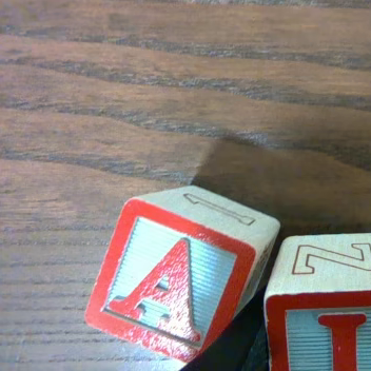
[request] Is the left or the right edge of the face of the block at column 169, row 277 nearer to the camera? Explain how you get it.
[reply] Normal (right, down, forward): [-0.40, 0.06, -0.92]
Result: The right edge.
